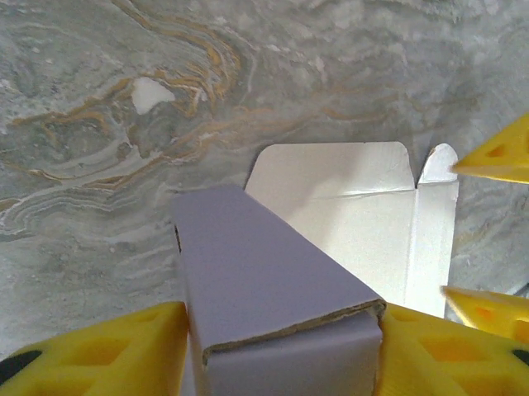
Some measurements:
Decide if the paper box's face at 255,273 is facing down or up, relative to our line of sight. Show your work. Normal (right, down, forward): (-0.08, -0.96, -0.26)
Result: up
